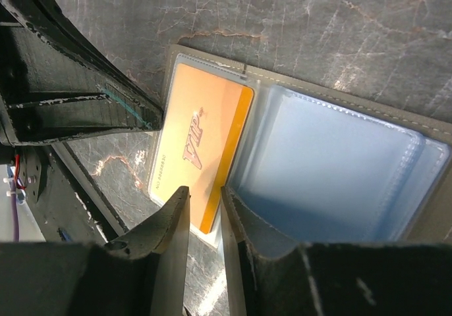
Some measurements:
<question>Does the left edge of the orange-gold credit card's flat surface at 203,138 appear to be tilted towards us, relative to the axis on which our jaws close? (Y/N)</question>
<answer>N</answer>
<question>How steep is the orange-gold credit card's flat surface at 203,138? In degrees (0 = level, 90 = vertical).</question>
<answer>2 deg.</answer>
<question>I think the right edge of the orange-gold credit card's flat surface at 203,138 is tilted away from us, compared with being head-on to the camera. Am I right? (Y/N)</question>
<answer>N</answer>
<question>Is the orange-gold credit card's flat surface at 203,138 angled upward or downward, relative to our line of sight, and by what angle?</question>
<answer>Downward by 4 deg.</answer>
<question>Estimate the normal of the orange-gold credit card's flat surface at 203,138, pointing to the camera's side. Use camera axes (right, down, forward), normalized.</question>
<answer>[-0.59, 0.10, -0.80]</answer>
